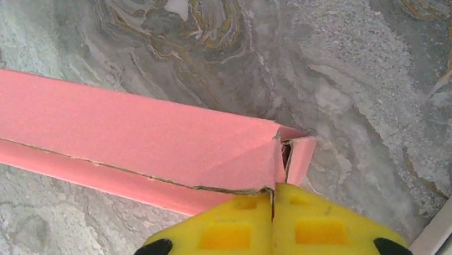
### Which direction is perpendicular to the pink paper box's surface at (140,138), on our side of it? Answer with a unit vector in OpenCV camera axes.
[-0.21, -0.47, -0.86]

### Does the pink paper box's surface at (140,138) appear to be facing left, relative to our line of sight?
Yes.

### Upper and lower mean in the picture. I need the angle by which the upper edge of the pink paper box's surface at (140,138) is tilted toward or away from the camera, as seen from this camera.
Away by 29°.

